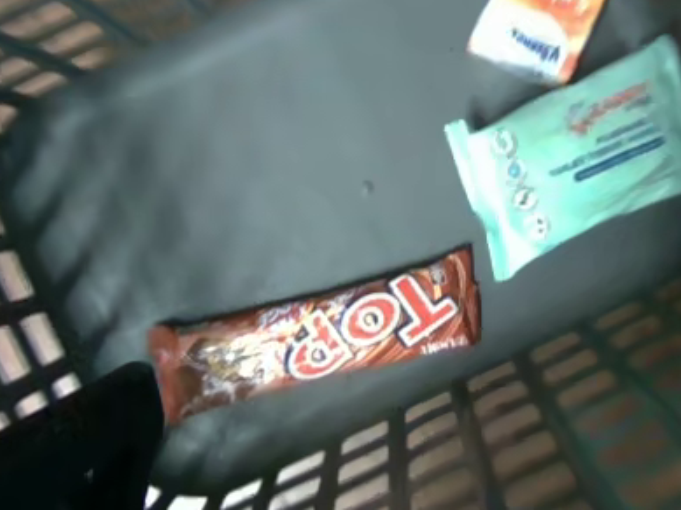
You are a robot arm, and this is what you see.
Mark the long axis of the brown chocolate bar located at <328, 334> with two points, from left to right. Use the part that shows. <154, 380> and <484, 293>
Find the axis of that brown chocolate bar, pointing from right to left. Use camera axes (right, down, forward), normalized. [-0.96, 0.25, 0.15]
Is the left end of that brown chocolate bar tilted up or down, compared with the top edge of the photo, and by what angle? 15° down
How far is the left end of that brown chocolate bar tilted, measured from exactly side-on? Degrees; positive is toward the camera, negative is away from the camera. -12
